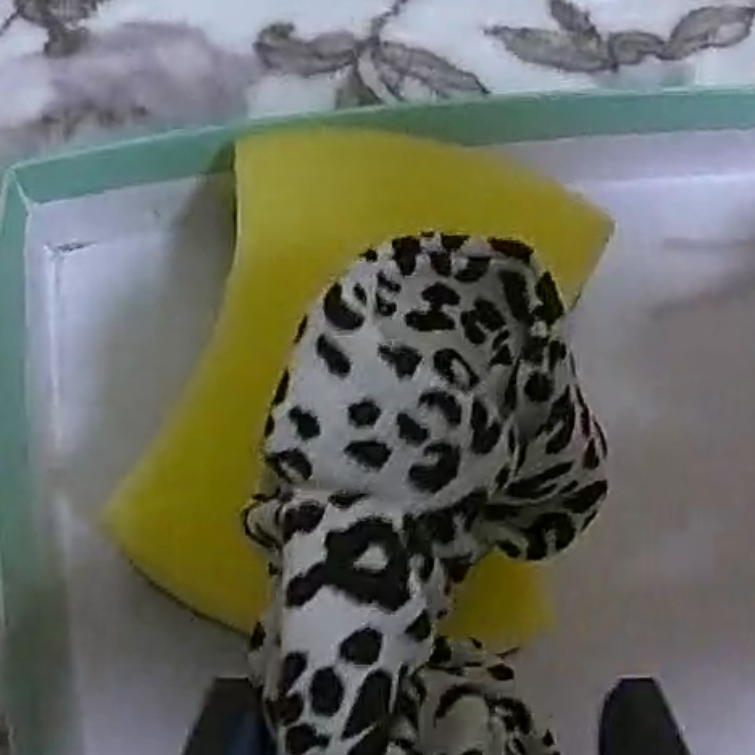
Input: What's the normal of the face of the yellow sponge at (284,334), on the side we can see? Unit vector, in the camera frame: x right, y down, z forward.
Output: x=0.04, y=-0.42, z=-0.90
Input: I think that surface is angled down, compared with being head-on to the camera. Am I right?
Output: No.
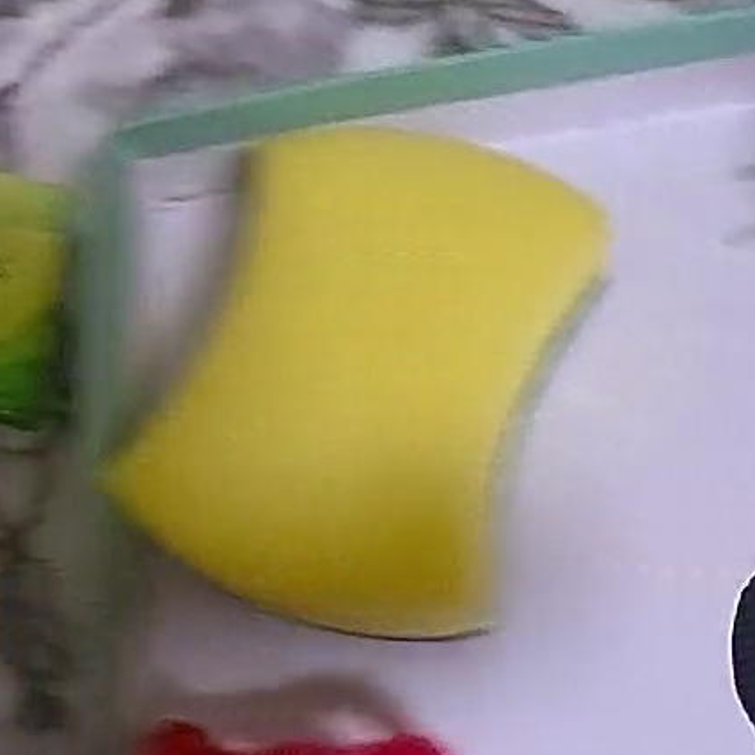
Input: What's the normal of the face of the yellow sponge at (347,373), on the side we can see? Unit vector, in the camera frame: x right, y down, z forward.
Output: x=-0.17, y=-0.38, z=-0.91
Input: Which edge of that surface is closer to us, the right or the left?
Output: Right.
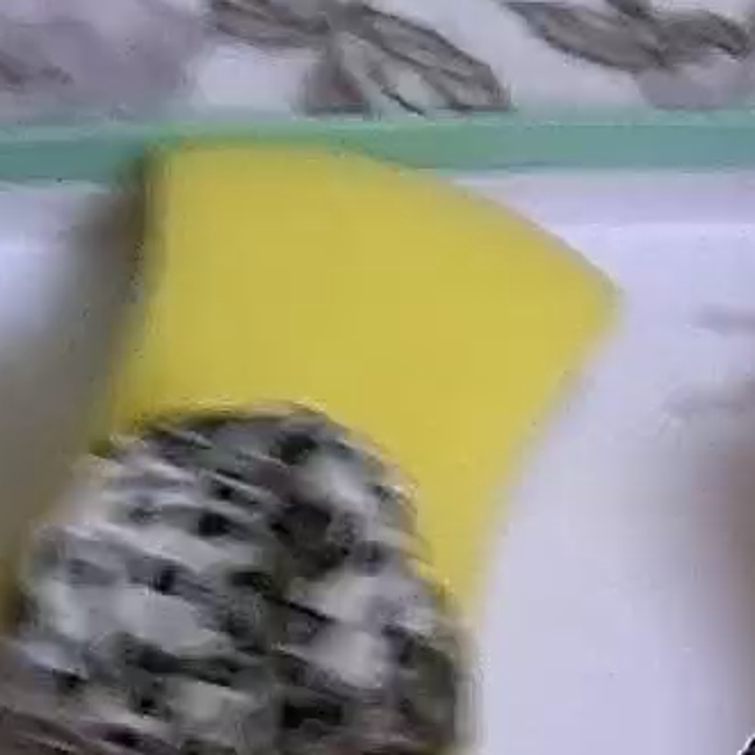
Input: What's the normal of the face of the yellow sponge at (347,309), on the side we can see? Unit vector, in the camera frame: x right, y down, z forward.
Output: x=0.10, y=-0.42, z=-0.90
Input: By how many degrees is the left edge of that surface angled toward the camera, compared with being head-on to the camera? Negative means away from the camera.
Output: 5
